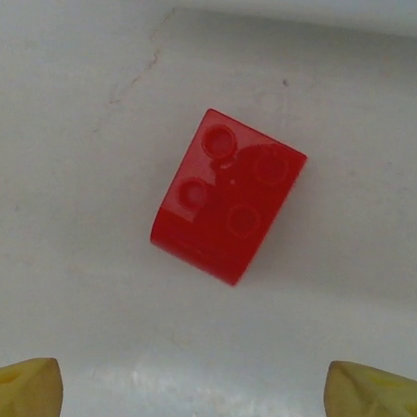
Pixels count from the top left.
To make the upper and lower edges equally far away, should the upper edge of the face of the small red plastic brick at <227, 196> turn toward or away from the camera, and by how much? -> 0°
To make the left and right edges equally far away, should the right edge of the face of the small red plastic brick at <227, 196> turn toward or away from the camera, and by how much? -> turn it away from the camera by 6°
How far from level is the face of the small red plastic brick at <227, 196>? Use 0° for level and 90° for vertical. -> 3°
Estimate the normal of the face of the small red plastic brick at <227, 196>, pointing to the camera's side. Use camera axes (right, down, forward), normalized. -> (-0.16, 0.03, -0.99)
